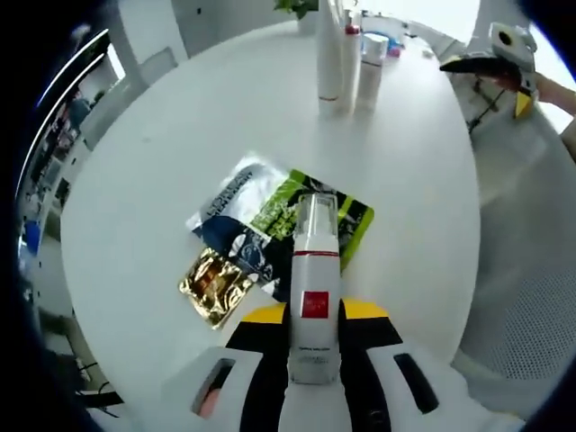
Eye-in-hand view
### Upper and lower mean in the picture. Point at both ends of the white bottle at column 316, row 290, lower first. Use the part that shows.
column 311, row 384 and column 319, row 193

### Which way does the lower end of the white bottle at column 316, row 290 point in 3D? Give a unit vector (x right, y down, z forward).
(-0.10, 0.84, -0.53)

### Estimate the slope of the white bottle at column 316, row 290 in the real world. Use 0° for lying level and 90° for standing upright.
8°

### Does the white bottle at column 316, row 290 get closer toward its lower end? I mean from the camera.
yes

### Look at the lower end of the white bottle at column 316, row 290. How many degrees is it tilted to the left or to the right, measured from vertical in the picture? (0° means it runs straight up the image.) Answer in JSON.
{"direction": "left", "degrees": 2}

